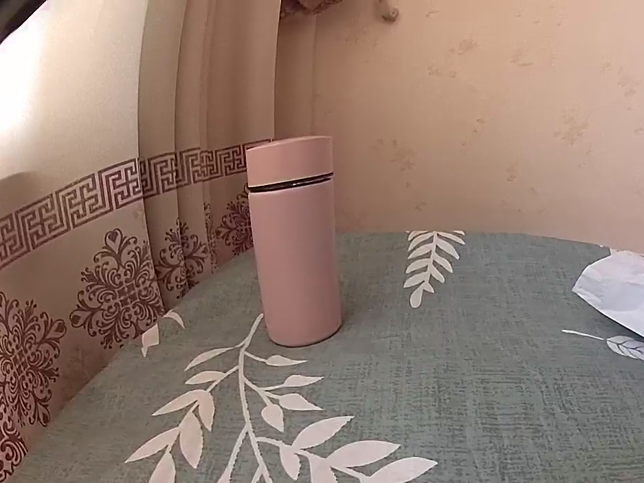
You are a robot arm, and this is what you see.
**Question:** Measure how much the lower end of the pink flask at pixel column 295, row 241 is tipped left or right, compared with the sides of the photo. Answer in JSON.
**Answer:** {"direction": "right", "degrees": 5}

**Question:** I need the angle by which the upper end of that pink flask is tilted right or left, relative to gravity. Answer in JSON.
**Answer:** {"direction": "none", "degrees": 0}

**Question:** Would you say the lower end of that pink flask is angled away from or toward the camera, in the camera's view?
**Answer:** away

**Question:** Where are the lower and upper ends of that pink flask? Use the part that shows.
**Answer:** column 308, row 344 and column 289, row 138

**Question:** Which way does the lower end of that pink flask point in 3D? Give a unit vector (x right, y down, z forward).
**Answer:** [0.10, 0.96, 0.27]

